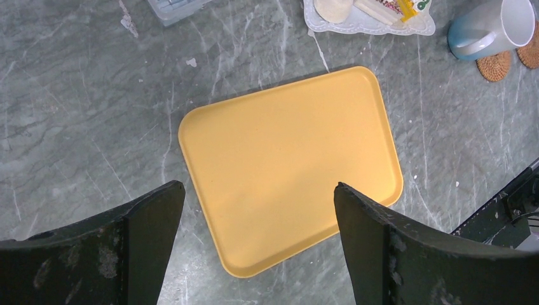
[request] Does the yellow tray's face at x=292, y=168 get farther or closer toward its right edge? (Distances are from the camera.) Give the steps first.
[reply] Normal (right, down, forward): [0.36, -0.01, -0.93]
Result: Farther.
